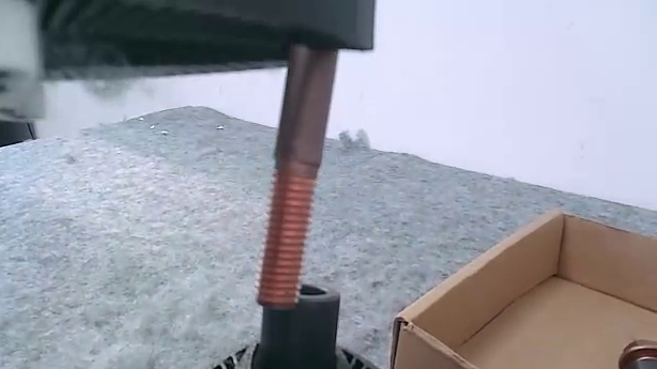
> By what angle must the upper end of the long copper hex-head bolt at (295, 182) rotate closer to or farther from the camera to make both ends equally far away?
turn it 1° farther from the camera
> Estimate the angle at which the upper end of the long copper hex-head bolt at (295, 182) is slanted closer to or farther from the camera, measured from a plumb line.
19° farther
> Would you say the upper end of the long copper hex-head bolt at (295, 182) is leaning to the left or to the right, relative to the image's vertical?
right
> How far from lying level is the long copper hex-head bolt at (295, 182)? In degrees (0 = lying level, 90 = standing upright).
68°
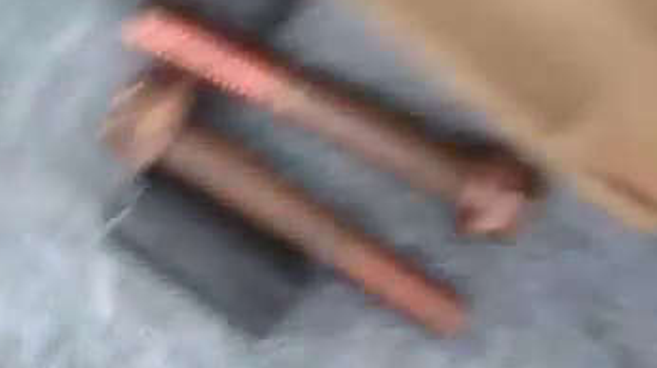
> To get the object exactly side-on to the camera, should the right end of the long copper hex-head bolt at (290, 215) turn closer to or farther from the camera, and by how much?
turn it 16° closer to the camera
